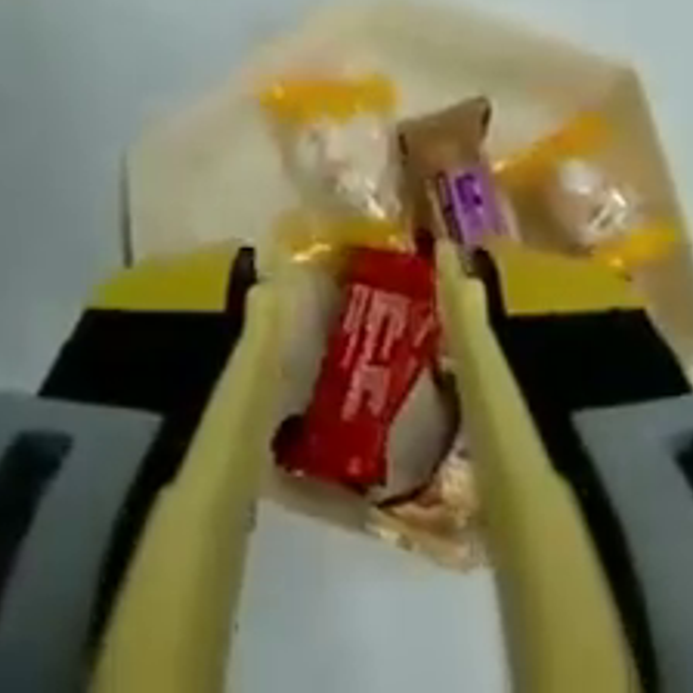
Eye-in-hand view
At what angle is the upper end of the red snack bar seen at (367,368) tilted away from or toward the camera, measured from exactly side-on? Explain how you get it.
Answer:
Ends: upper (405,252); lower (327,482)
Axis, lower to upper (right, down, forward): [0.31, -0.95, 0.00]
Result: toward the camera by 1 deg
